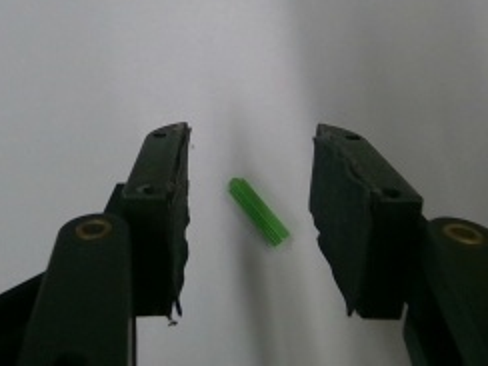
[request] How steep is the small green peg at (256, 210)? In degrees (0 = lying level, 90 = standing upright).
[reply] 2°
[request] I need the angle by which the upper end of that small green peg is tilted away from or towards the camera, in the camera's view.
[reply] Away by 1°
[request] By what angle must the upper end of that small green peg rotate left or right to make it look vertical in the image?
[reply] Turn it right by 38°
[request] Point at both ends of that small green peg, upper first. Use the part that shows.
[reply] (232, 179) and (282, 242)
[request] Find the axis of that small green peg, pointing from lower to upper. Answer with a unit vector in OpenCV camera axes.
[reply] [-0.62, -0.78, 0.09]
